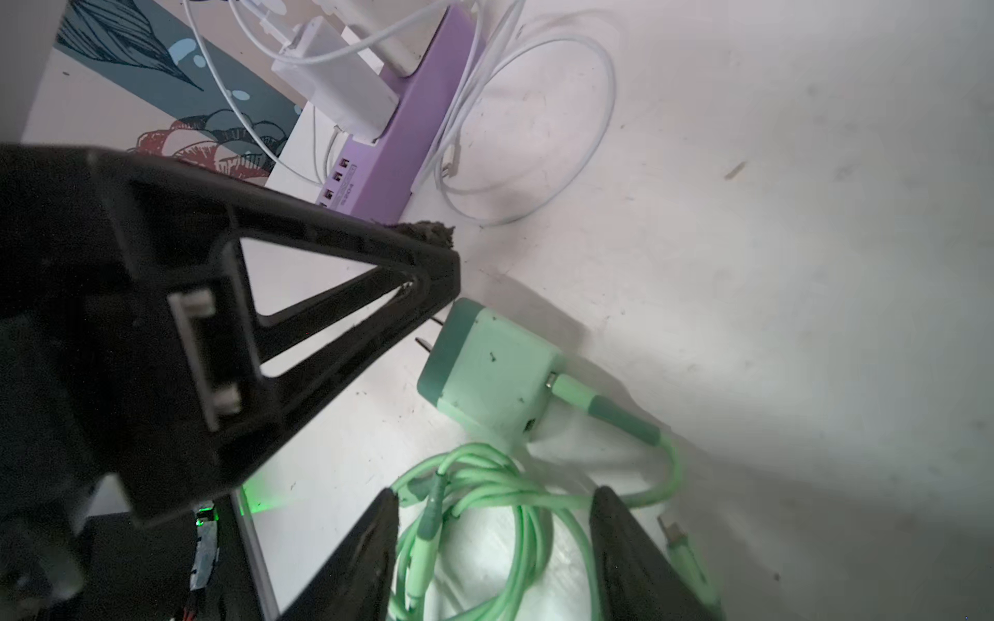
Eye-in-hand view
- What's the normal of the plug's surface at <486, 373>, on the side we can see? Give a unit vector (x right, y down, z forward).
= x=-0.29, y=-0.14, z=-0.95
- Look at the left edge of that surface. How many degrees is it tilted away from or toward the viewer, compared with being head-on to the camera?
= 18 deg away from the viewer
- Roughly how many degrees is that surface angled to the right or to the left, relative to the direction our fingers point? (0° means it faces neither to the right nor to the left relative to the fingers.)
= 21 deg to the left
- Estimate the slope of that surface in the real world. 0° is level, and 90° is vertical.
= 18 deg
